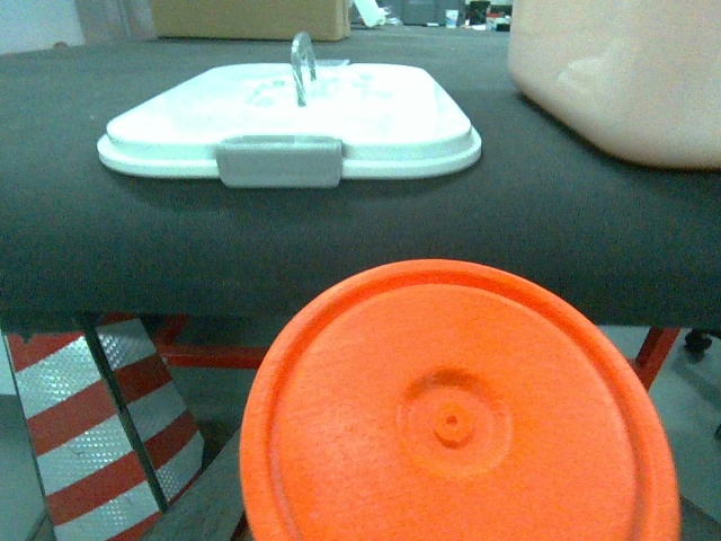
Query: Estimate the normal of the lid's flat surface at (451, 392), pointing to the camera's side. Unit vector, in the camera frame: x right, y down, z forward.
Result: x=0.01, y=-0.26, z=-0.96
